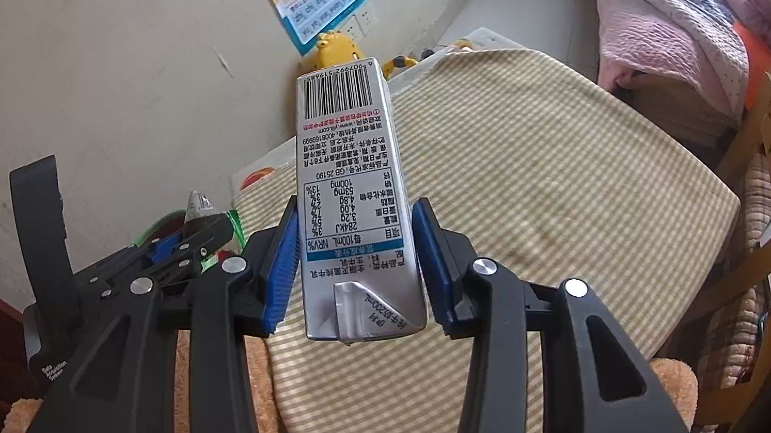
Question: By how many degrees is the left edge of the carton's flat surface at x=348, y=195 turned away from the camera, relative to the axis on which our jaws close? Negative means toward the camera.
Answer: 13

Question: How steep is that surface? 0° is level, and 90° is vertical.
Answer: 15°

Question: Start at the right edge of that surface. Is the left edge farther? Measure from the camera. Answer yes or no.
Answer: yes

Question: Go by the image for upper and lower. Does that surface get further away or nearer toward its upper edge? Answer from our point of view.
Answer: further away

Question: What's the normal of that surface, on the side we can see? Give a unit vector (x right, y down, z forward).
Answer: x=-0.15, y=-0.27, z=-0.95

